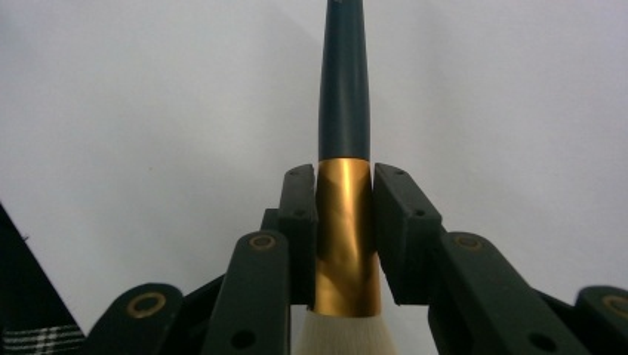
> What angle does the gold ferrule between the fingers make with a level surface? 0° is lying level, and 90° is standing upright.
4°
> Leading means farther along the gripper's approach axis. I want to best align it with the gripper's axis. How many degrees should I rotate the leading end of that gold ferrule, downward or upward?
turn it 59° down
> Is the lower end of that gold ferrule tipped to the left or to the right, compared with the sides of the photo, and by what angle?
3° right
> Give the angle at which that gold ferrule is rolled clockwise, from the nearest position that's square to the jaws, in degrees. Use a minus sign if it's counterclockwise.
-3
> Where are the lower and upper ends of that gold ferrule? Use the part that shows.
(351,316) and (342,159)
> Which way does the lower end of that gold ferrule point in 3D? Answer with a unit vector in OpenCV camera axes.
[0.04, 0.97, -0.22]
